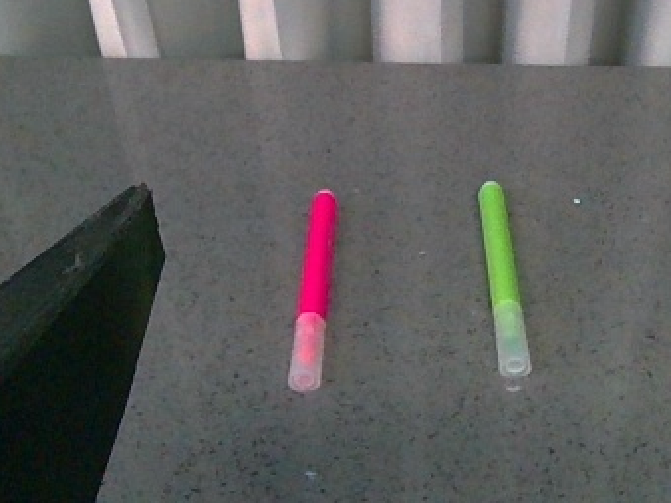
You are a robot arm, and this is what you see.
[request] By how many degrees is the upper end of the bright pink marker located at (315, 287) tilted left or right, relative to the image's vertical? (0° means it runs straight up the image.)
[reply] 7° right.
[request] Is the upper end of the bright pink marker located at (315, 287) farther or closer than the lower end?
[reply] Farther.
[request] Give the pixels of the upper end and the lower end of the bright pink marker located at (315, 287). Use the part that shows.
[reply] (327, 189) and (302, 391)
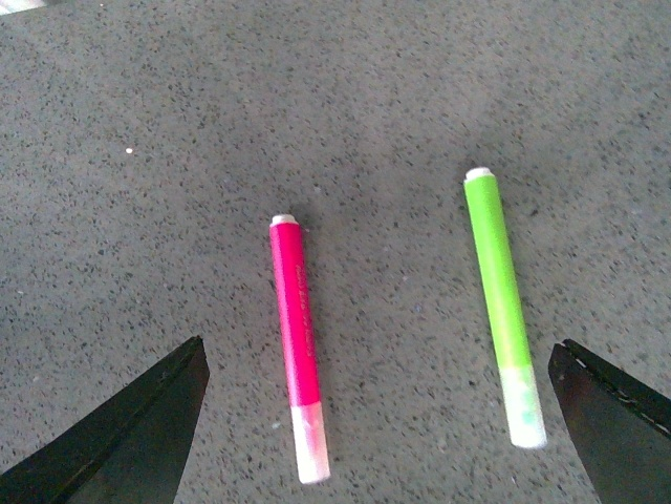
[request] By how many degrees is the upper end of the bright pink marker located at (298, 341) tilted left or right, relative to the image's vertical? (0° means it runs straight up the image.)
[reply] 6° left.
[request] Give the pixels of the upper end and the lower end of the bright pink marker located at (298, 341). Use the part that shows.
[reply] (284, 214) and (314, 482)
